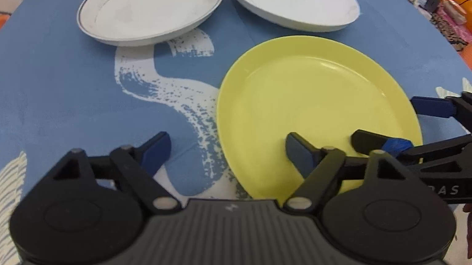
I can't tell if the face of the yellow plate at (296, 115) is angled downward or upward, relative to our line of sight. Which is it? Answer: Up
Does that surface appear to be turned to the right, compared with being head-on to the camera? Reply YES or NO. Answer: YES
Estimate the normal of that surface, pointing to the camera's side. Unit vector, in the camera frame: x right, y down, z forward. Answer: x=0.09, y=-0.47, z=-0.88
